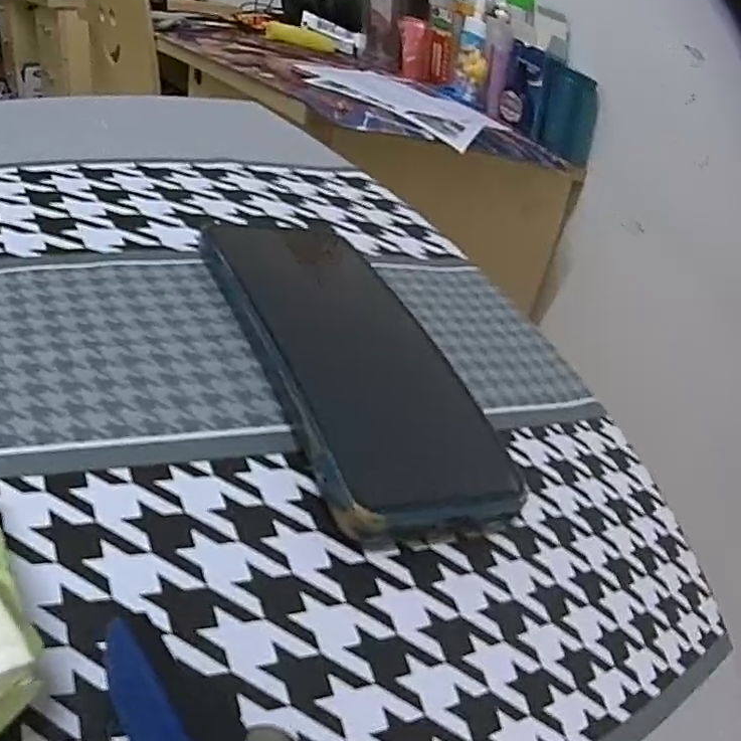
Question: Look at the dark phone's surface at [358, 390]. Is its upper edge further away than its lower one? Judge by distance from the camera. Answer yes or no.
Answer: Yes

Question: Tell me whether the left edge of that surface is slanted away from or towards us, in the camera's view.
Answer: Towards us

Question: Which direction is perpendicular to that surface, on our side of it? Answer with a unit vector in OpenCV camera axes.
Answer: x=0.33, y=-0.77, z=-0.54

